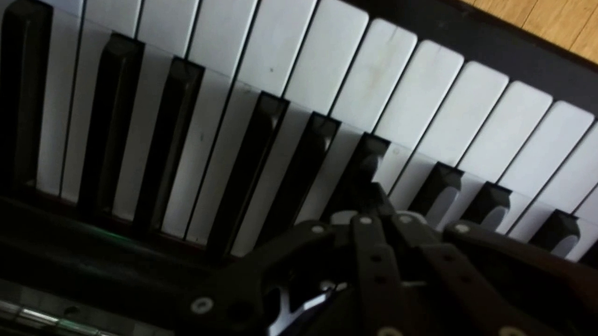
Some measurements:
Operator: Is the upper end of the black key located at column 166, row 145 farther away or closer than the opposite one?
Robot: closer
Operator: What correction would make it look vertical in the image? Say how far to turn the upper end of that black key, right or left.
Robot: turn it left by 14 degrees
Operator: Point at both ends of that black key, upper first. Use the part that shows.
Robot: column 187, row 61 and column 145, row 231
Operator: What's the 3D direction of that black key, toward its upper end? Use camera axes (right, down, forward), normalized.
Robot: x=0.37, y=-0.83, z=-0.42
